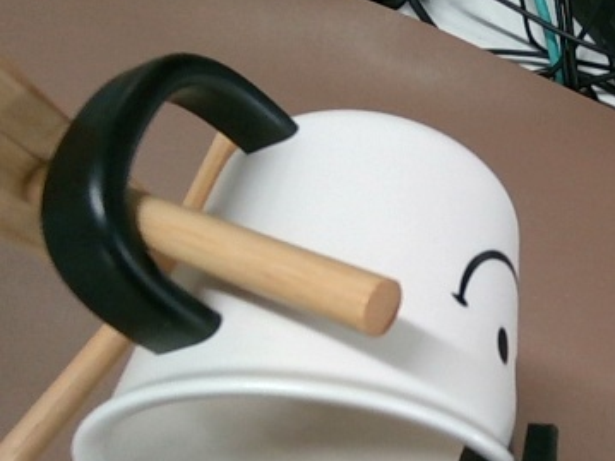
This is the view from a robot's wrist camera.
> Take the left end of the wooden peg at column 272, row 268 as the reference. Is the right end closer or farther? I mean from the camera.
closer
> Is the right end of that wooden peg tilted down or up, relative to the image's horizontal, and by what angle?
20 degrees down
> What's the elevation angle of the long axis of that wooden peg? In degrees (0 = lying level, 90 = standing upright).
16 degrees
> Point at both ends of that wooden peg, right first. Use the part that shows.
column 397, row 314 and column 130, row 215
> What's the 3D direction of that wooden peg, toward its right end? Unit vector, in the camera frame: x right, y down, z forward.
(0.78, 0.29, -0.55)
